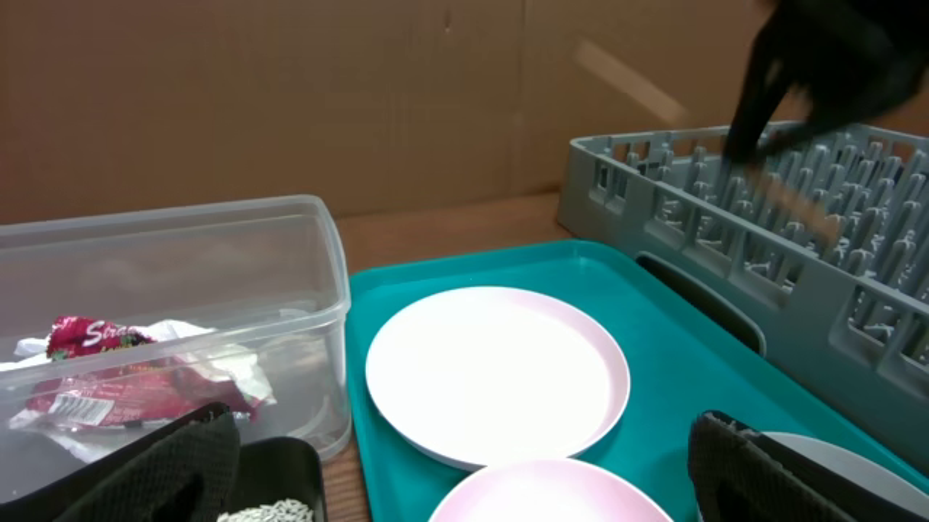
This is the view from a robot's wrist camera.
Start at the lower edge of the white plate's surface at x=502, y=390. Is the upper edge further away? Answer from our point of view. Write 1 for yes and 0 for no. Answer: 1
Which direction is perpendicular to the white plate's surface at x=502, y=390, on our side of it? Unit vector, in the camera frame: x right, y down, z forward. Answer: [0.02, -0.87, -0.50]
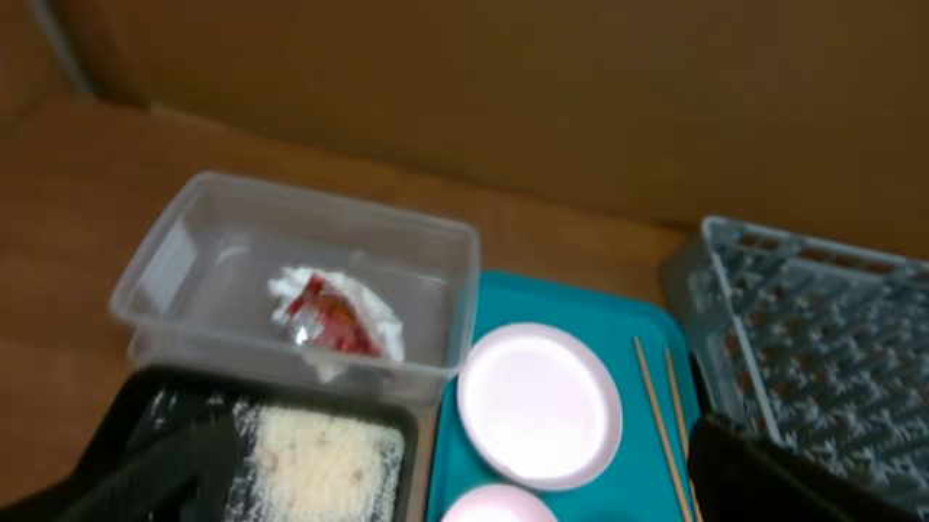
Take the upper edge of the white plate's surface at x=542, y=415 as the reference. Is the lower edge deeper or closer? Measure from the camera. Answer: Closer
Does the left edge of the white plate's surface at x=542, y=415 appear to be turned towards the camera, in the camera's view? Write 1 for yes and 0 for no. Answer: 1
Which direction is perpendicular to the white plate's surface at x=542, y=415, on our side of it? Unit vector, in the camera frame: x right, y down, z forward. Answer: [0.20, -0.59, -0.78]
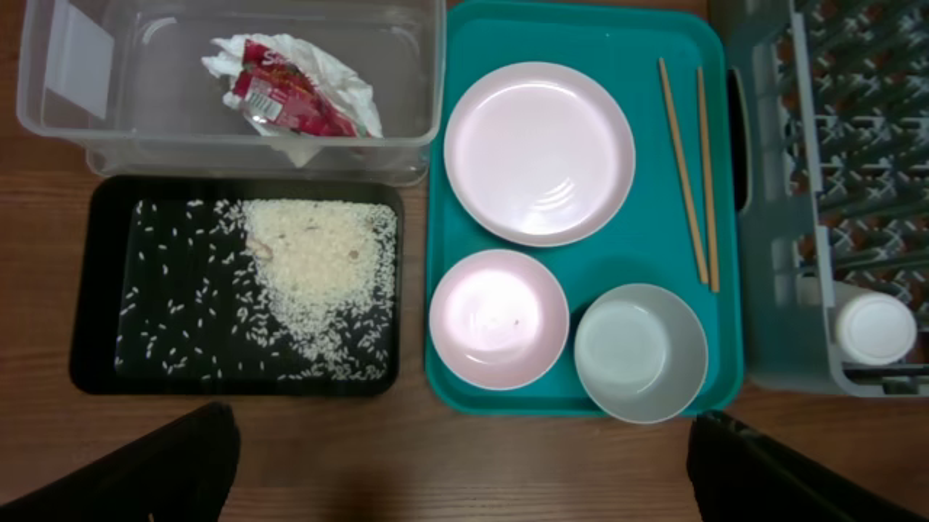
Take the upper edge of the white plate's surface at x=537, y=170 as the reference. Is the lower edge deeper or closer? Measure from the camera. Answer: Closer
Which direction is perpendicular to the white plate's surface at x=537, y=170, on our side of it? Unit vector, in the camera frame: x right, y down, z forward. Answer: [0.07, -0.11, -0.99]
